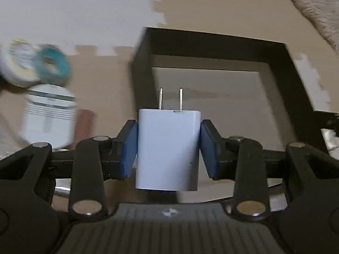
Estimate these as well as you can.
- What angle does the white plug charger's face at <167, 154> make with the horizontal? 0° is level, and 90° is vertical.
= 34°
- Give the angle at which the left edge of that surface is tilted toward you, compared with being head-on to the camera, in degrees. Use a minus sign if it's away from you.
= -2
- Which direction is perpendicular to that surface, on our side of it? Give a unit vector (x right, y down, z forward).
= (-0.03, 0.06, -1.00)
